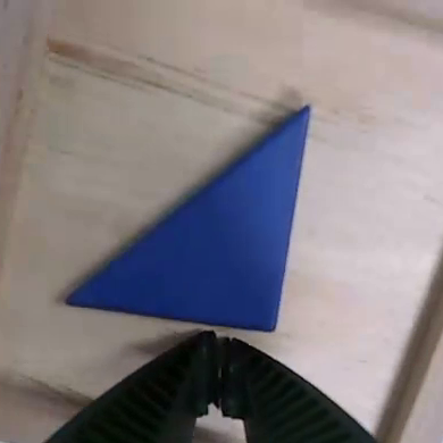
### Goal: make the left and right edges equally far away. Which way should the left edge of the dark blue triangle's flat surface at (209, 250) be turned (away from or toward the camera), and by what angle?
Turn it toward the camera by 4 degrees.

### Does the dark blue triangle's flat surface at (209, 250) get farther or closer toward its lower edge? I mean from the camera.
Farther.

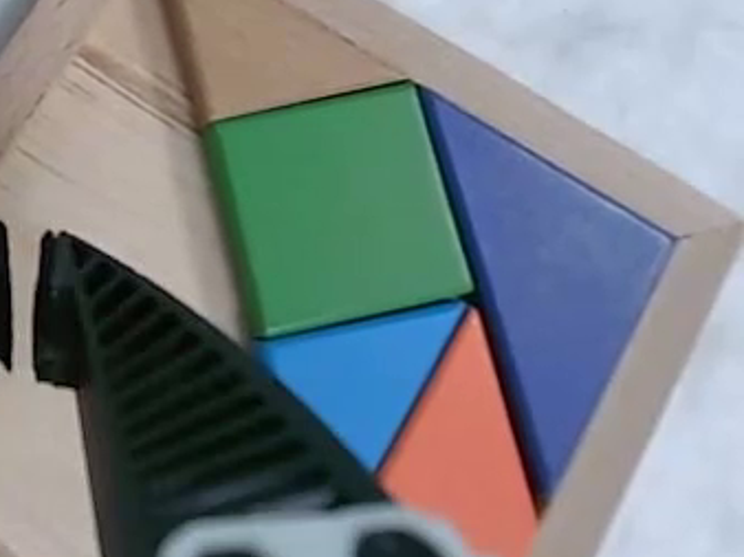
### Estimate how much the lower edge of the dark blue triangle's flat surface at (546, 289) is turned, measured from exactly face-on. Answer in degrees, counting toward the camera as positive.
2

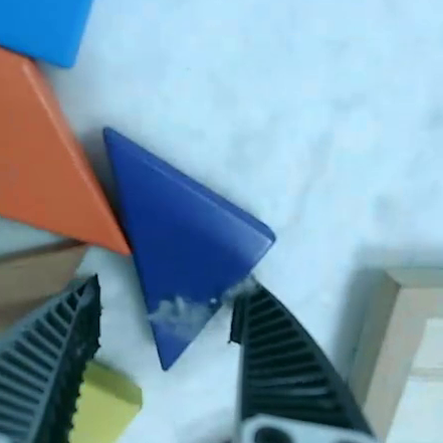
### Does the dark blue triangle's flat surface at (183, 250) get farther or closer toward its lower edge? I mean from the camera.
Farther.

